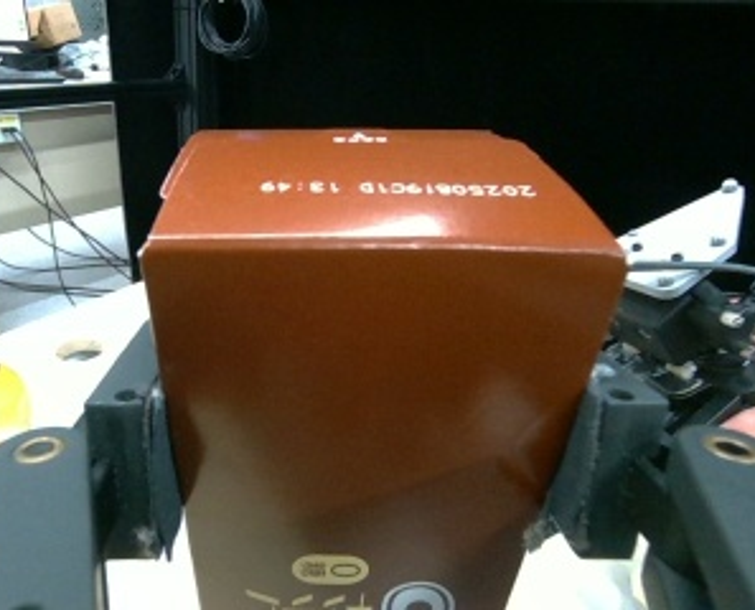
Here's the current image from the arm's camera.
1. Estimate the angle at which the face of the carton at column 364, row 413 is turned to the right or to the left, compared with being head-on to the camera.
right by 8°
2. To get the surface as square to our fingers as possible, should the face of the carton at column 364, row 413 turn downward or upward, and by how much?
turn it up by 12°
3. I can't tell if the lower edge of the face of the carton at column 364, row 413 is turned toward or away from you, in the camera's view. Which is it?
away
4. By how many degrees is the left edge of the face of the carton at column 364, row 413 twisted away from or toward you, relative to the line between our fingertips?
toward by 1°
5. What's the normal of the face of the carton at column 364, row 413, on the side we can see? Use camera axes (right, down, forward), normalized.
x=0.13, y=0.49, z=-0.86
